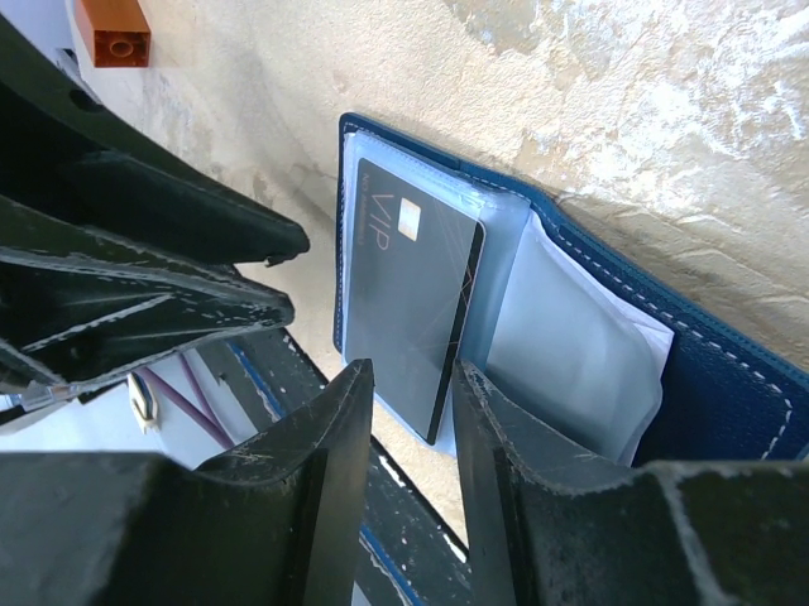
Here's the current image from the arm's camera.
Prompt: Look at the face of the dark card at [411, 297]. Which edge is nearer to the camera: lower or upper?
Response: Upper.

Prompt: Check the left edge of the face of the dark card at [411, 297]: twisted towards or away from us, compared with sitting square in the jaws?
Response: Away.

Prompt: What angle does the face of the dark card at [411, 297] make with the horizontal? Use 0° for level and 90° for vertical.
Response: 1°.

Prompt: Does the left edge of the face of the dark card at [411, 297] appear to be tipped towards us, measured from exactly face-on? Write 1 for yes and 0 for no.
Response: 0

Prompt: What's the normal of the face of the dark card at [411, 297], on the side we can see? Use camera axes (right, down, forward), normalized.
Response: [-0.77, 0.27, -0.57]

